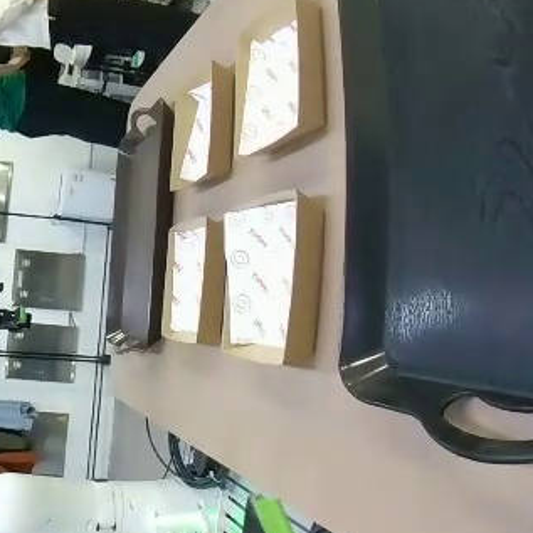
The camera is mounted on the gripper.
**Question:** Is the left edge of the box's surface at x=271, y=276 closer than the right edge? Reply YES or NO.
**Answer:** NO

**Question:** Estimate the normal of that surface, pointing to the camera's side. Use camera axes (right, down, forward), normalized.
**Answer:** [-0.86, -0.03, -0.51]

